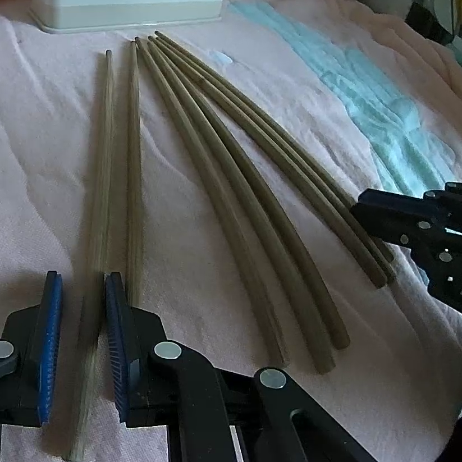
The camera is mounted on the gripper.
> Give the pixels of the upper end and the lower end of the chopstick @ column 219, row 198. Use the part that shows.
column 135, row 39 and column 281, row 366
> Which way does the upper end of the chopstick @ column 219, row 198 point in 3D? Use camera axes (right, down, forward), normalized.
[-0.37, -0.84, 0.39]
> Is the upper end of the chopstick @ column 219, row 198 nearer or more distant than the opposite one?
More distant
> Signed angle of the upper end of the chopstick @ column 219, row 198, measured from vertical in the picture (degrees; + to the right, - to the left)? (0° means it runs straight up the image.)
-24
